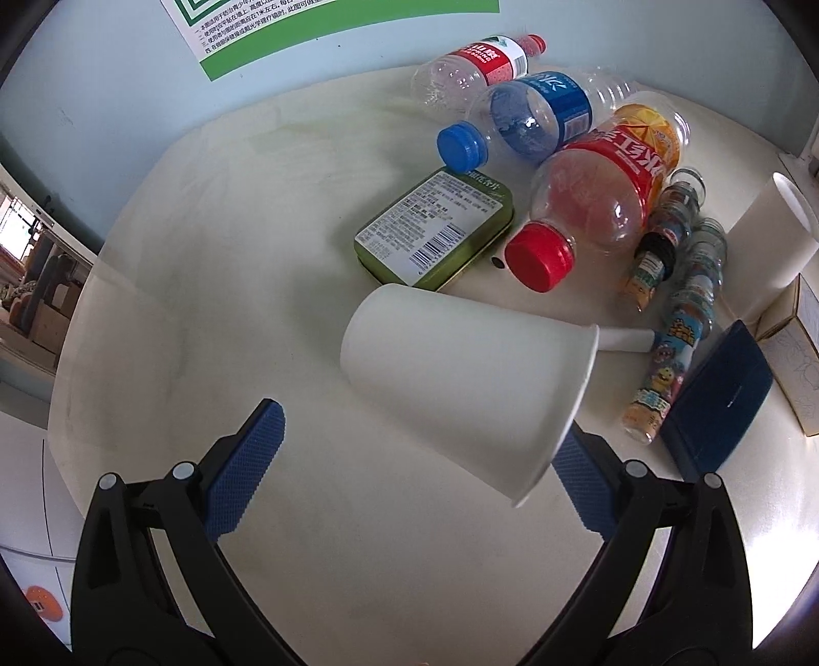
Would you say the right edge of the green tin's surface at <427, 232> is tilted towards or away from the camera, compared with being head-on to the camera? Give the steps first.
Normal (right, down, forward): (-0.21, -0.33, -0.92)
Result: towards the camera
